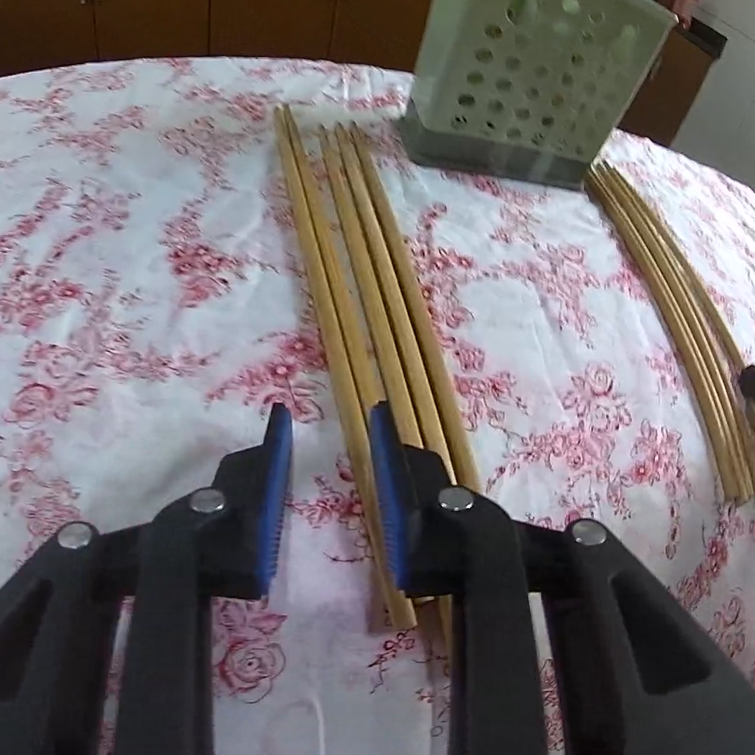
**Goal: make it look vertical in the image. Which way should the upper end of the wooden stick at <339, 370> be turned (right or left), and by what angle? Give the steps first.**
Ends: upper <279, 107>; lower <399, 630>
Result: turn it right by 13°

